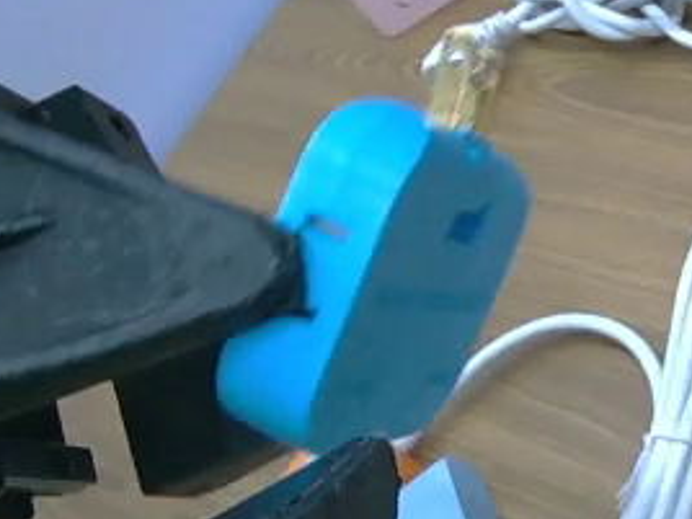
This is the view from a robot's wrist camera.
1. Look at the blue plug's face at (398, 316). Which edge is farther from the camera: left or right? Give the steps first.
Normal (right, down, forward): x=0.75, y=0.39, z=-0.53
Result: right
